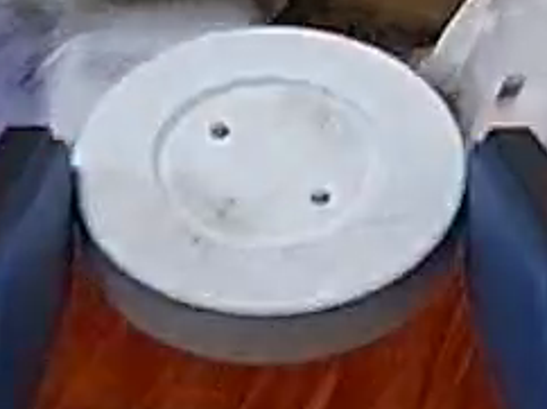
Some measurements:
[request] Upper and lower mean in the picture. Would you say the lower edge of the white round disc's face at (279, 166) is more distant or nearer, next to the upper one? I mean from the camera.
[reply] nearer
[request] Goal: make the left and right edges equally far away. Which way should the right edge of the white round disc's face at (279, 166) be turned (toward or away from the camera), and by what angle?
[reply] turn it away from the camera by 2°
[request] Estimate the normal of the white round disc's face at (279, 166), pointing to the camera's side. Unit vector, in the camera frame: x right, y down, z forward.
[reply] x=-0.03, y=-0.67, z=-0.74
